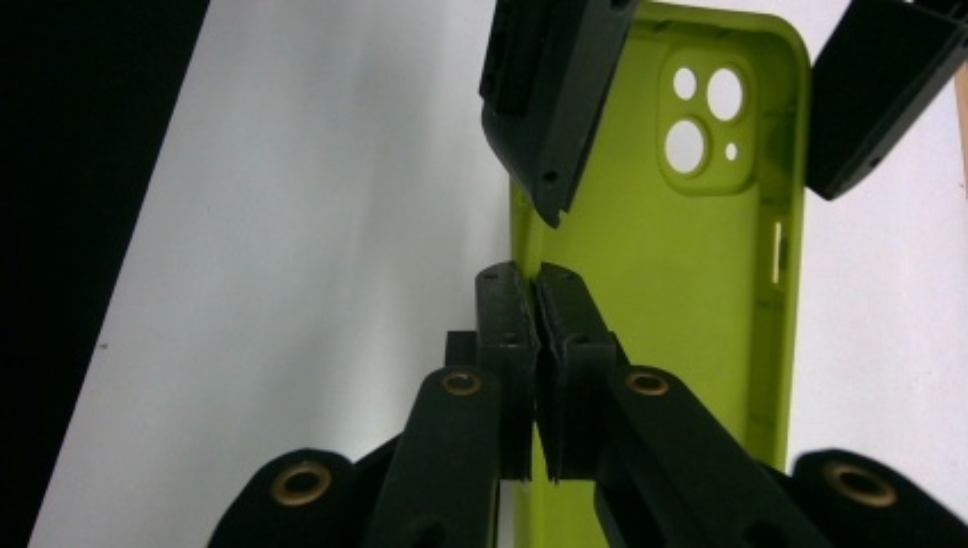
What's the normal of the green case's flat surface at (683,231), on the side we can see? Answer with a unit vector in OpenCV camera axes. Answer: (0.24, 0.17, -0.96)
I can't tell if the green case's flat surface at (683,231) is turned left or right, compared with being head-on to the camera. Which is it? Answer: right
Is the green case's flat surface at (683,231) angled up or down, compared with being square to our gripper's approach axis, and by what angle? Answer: up by 8°
